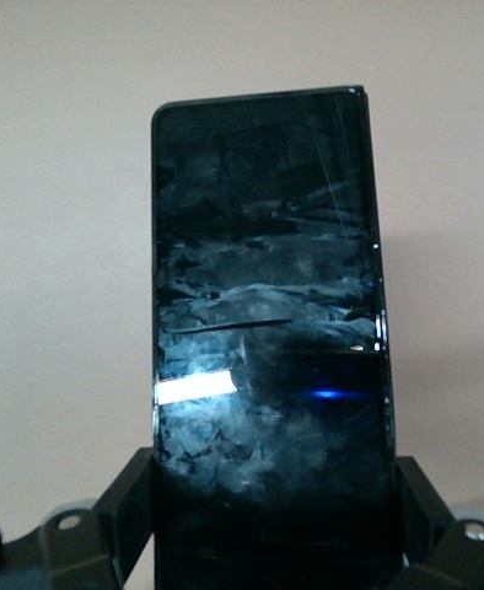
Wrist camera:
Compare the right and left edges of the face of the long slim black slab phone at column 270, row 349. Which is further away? left
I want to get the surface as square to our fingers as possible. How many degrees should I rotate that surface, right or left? turn it 5° right
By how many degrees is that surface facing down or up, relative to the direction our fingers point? 15° up
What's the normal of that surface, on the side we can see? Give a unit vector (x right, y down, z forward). [-0.22, -0.14, -0.96]
